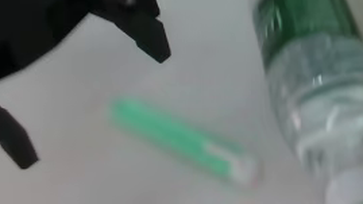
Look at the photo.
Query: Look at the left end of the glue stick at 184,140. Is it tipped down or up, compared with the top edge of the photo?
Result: Up.
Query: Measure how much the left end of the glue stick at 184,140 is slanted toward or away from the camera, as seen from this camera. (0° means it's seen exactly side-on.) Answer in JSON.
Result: {"direction": "away", "degrees": 40}
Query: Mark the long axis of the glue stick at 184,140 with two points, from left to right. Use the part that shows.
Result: 112,104 and 257,176
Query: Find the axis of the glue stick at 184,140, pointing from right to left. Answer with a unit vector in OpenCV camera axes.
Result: [-0.69, -0.31, 0.65]
